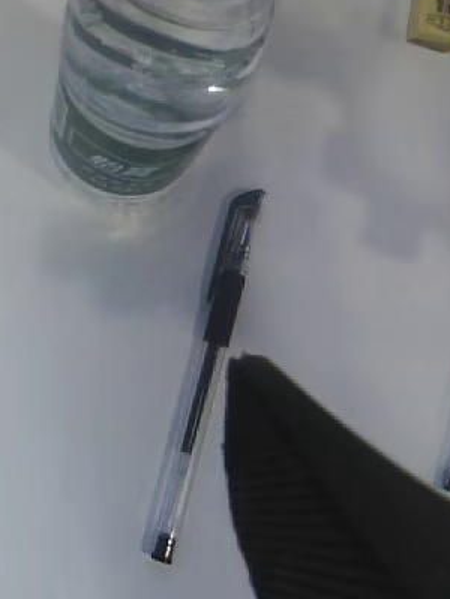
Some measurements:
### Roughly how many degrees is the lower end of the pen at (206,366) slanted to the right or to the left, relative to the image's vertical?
14 deg left

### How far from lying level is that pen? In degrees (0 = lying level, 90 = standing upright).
3 deg

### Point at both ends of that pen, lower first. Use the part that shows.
(157,560) and (251,188)

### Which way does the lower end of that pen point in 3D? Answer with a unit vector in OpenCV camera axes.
(-0.25, 0.95, -0.17)

